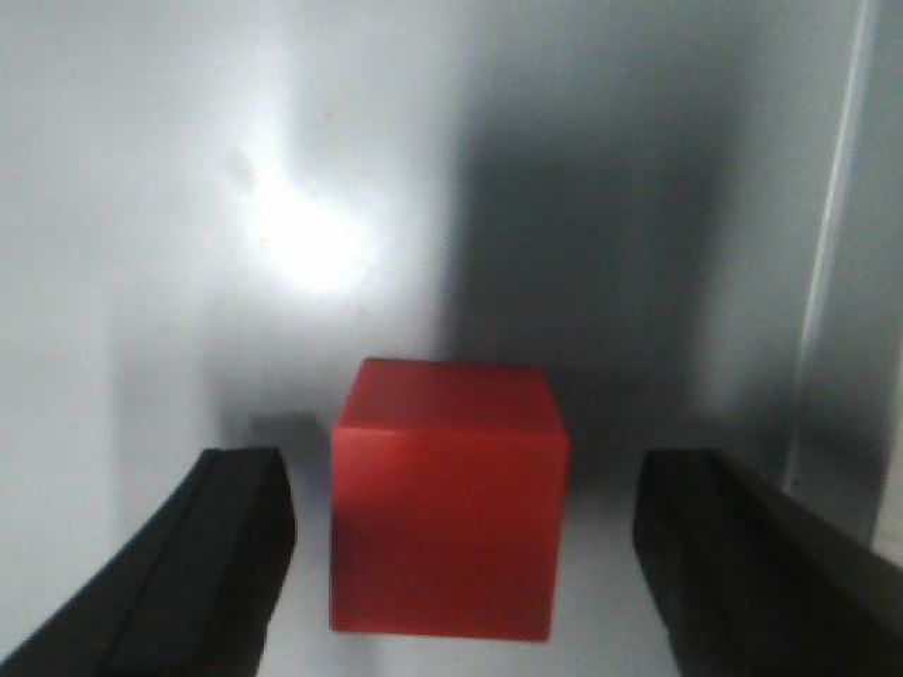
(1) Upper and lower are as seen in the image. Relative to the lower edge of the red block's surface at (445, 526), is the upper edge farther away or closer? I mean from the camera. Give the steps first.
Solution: Normal (right, down, forward): (0.00, 0.23, -0.97)
Result: Closer
